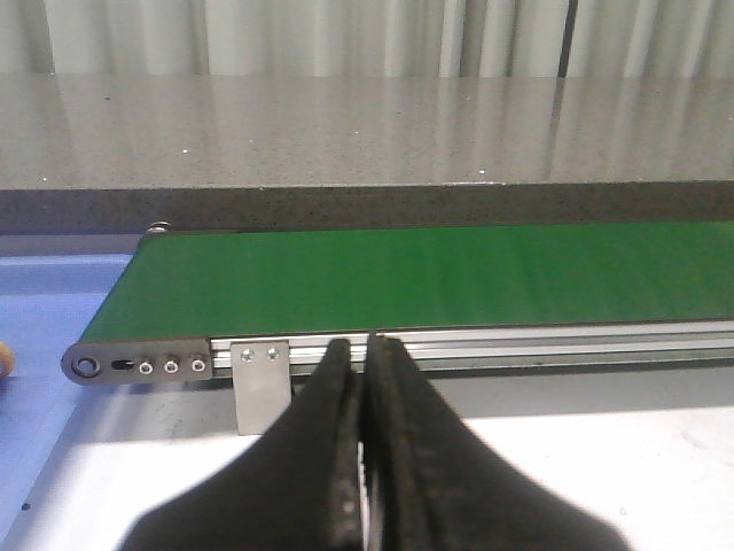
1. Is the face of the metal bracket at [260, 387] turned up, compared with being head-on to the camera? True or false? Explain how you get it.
Normal (right, down, forward): [0.11, 0.46, -0.88]
Result: false
